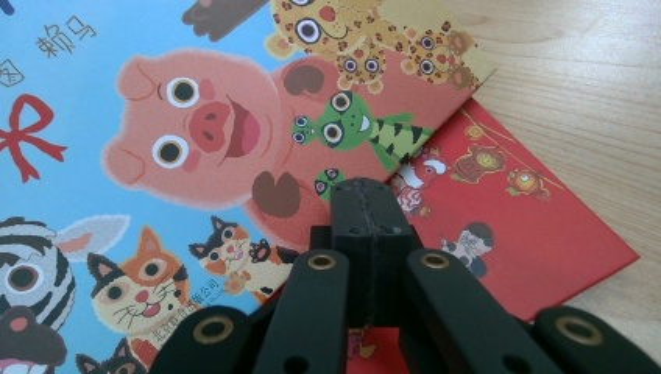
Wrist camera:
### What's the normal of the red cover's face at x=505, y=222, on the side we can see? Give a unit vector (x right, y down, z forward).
[-0.19, -0.48, -0.86]

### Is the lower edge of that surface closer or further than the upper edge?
closer

